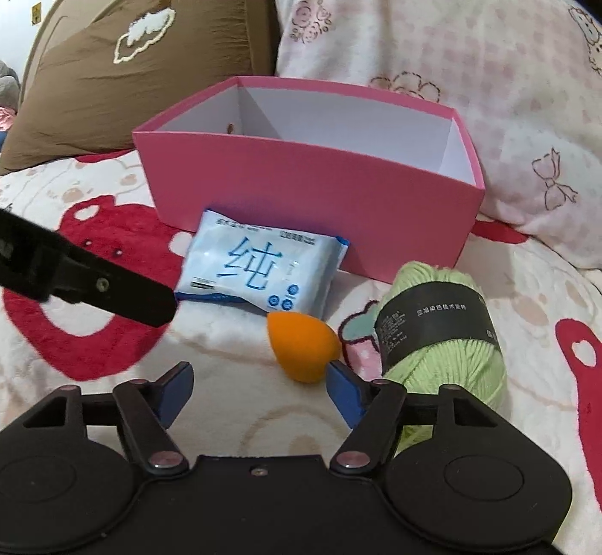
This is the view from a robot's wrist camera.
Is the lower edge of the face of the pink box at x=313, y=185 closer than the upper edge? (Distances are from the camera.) nope
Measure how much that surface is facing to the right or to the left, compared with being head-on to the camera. 19 deg left
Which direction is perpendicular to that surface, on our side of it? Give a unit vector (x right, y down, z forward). (-0.33, 0.70, -0.64)
